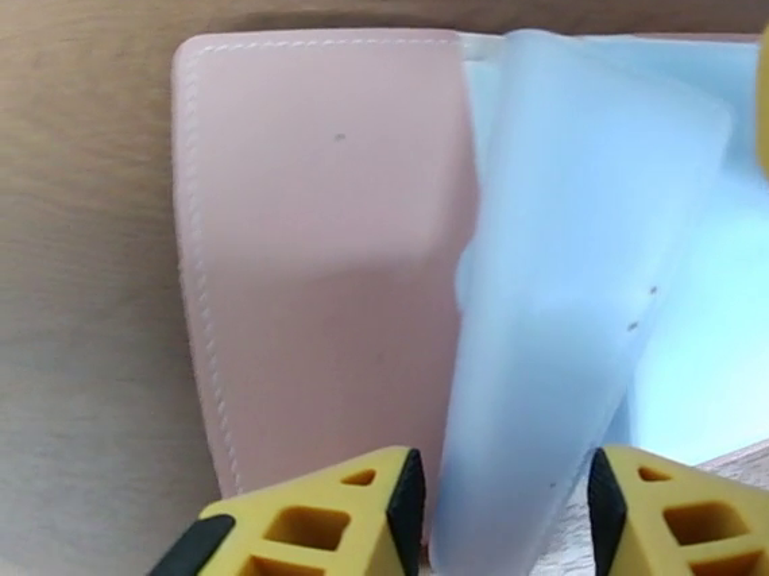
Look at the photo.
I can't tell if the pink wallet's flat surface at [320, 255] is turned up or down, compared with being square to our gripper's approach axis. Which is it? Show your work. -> Normal (right, down, forward): (-0.07, 0.04, -1.00)
Fingers: (0.19, -0.62, 0.76)
Result: Up.
